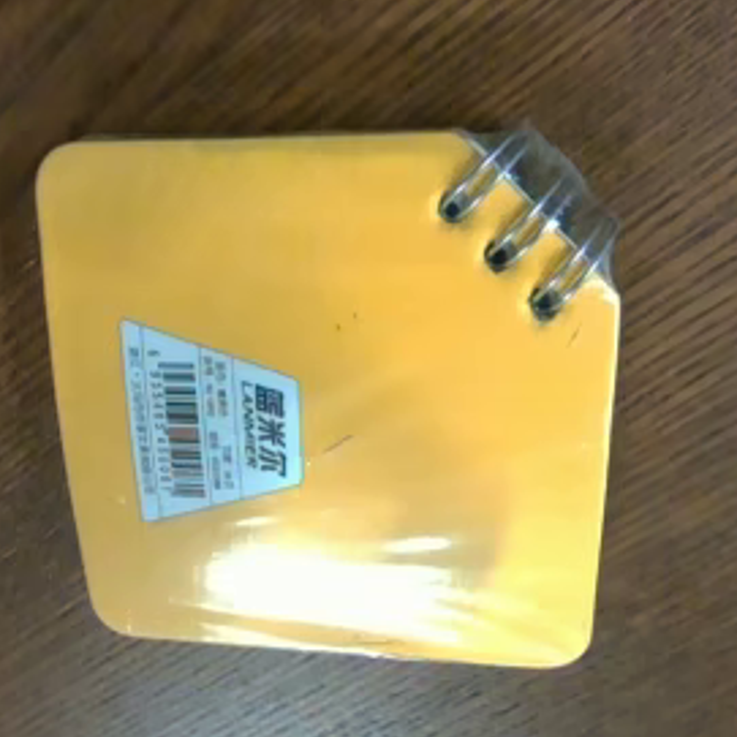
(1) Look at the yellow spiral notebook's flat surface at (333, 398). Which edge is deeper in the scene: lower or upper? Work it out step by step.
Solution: Normal (right, down, forward): (-0.12, 0.30, -0.95)
Result: The lower edge
